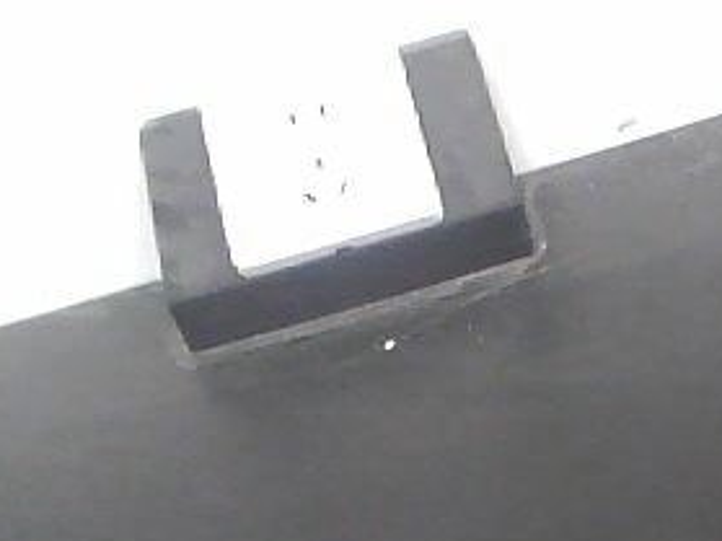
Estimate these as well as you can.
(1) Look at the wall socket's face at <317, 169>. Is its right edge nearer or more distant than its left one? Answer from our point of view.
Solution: Nearer
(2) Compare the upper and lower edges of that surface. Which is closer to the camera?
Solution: Lower
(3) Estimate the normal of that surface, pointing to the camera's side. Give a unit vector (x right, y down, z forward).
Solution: x=-0.26, y=-0.53, z=-0.80
